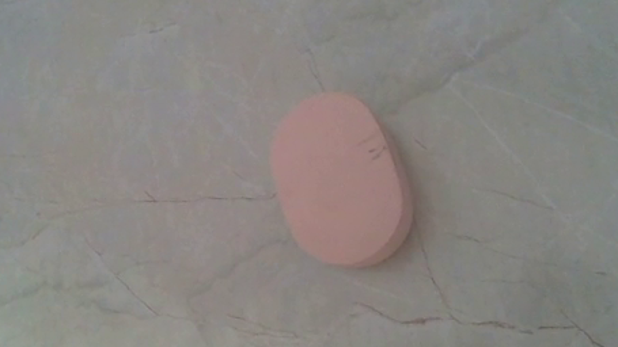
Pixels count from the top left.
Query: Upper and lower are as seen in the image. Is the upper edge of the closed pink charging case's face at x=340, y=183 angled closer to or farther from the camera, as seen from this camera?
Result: farther from the camera
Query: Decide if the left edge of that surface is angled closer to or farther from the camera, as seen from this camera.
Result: farther from the camera
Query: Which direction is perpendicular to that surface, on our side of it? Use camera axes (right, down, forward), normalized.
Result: x=-0.40, y=-0.20, z=-0.89
